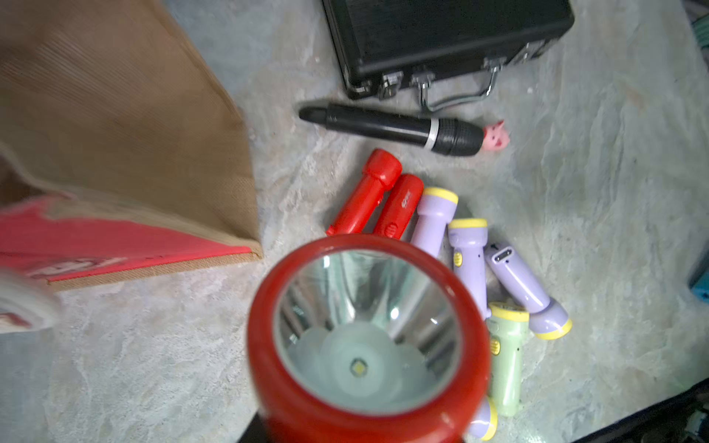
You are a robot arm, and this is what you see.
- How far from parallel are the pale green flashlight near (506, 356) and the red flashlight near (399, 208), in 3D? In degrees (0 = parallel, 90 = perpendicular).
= 28°.
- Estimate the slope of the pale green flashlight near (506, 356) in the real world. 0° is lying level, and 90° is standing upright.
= 6°.
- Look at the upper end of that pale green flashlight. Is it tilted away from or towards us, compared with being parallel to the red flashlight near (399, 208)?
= Towards.
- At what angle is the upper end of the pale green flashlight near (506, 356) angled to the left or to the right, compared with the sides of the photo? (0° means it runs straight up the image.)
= 3° right.
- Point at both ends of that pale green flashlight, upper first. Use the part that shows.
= (509, 304) and (504, 416)
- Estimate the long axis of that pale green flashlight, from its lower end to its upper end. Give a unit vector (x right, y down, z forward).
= (0.02, -1.00, -0.02)
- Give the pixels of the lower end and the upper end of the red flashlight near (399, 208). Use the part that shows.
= (384, 239) and (414, 175)
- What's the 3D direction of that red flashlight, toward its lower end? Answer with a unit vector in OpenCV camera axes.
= (-0.46, 0.88, -0.12)
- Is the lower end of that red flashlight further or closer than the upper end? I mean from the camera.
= Closer.
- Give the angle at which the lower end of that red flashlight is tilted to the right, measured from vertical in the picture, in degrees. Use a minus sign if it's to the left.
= -25
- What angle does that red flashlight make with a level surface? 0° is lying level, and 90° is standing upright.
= 0°.
